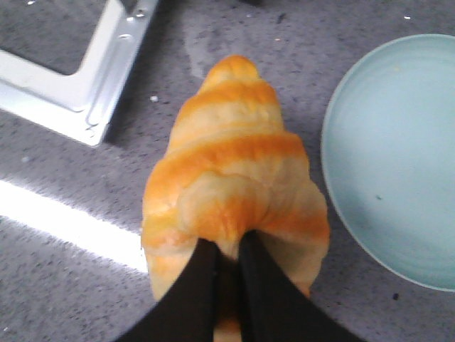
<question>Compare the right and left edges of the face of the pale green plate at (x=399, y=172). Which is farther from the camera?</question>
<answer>The right edge</answer>
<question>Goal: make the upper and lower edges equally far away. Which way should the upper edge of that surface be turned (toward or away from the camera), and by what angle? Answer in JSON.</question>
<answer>{"turn": "toward", "degrees": 5}</answer>
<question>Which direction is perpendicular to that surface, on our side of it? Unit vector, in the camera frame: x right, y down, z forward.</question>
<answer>[0.08, -0.08, -0.99]</answer>
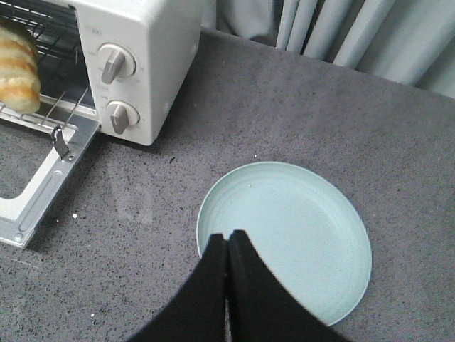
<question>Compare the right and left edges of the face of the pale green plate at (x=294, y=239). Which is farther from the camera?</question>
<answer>The right edge</answer>
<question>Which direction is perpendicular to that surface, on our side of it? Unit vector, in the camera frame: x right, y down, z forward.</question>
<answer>[0.15, -0.52, -0.84]</answer>
